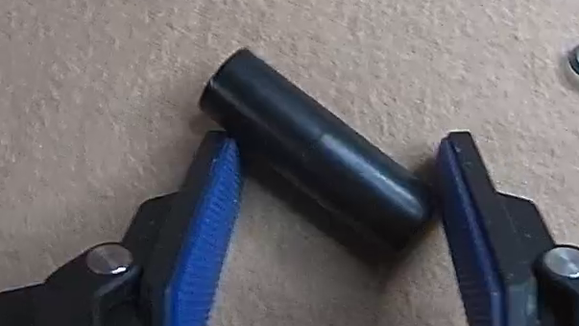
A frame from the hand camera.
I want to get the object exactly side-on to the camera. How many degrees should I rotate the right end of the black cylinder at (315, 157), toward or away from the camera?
Turn it 1° away from the camera.
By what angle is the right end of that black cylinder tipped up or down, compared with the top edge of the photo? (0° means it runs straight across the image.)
38° down.
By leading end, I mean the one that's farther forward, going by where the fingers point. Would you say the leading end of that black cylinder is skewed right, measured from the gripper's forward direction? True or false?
False.
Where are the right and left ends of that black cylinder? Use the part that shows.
(420, 237) and (213, 73)
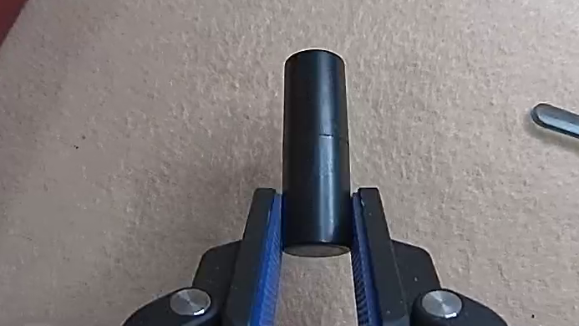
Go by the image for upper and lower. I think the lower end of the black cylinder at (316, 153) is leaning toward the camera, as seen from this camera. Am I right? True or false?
True.
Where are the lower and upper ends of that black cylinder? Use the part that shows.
(316, 256) and (316, 49)
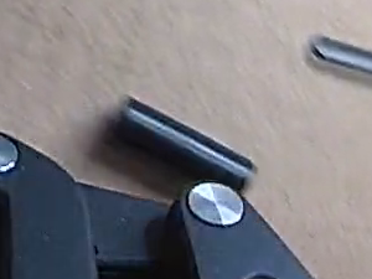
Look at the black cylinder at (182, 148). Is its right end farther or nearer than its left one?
Farther.
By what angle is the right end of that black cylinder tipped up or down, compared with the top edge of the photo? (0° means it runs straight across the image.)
24° down.
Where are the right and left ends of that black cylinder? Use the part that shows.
(252, 178) and (111, 116)
